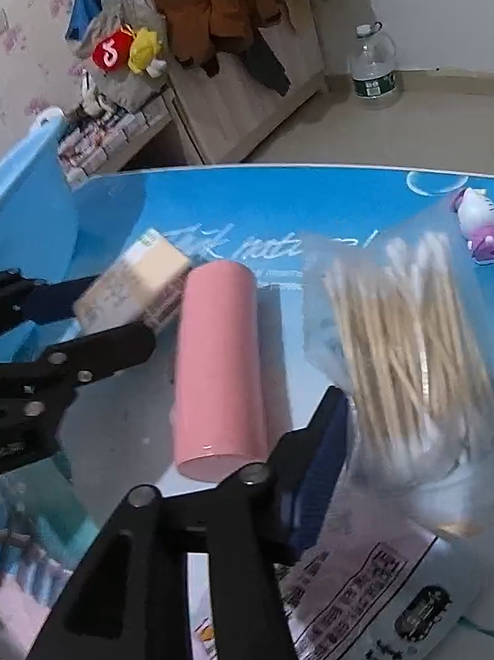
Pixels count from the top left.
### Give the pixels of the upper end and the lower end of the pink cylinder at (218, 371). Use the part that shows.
(225, 260) and (222, 482)

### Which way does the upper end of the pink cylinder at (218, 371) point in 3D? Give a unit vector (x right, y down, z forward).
[0.01, -0.78, 0.63]

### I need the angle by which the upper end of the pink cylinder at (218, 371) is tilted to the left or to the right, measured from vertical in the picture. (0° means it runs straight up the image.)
Right by 1°.

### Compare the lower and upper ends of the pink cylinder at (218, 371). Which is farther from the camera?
Upper.

